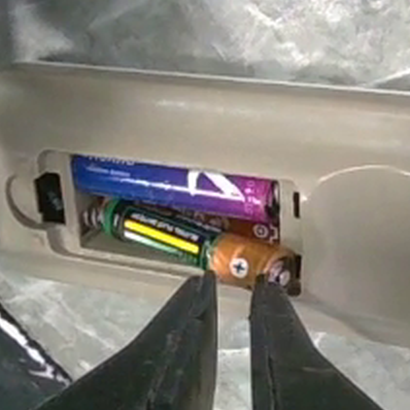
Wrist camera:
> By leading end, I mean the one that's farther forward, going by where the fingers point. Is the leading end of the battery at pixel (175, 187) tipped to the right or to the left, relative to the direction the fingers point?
left
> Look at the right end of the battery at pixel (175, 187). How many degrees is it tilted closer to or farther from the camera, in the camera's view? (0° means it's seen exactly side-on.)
27° closer
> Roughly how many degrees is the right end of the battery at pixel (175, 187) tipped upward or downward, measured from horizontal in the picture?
9° down
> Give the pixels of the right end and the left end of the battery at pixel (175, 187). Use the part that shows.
(278, 203) and (70, 171)
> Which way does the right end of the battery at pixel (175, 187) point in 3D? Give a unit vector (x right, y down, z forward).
(0.90, 0.14, -0.41)
